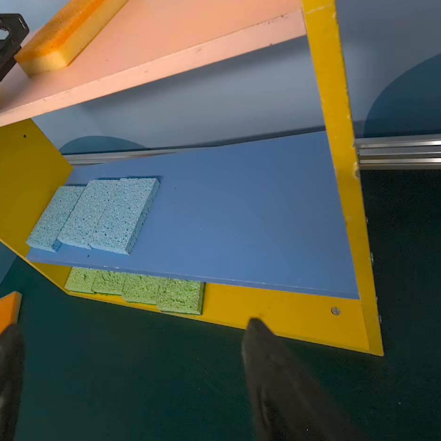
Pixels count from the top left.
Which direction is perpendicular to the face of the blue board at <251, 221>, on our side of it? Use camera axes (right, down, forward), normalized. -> [-0.31, -0.53, -0.79]
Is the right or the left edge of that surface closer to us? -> Right
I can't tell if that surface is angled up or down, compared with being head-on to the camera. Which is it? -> Up
